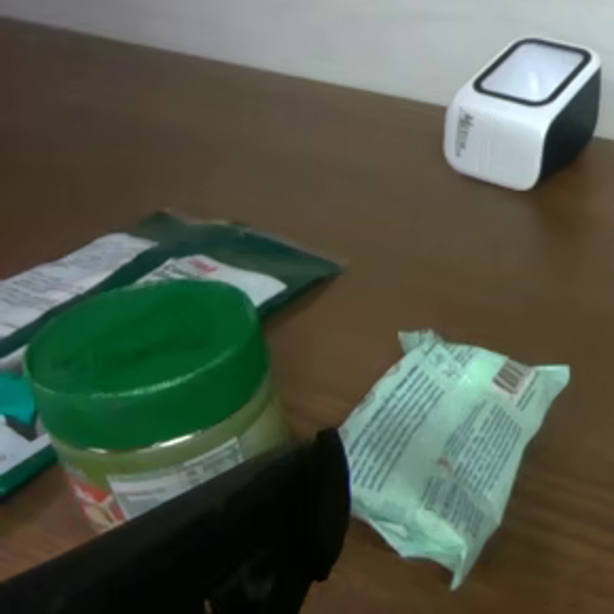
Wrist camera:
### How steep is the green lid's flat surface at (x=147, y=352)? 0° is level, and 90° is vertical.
6 degrees

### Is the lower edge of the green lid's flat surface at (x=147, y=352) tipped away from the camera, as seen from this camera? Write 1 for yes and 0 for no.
0

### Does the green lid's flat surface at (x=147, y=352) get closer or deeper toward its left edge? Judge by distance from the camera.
deeper

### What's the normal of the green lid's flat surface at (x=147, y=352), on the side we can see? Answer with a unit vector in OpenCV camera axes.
x=-0.14, y=-0.75, z=-0.65

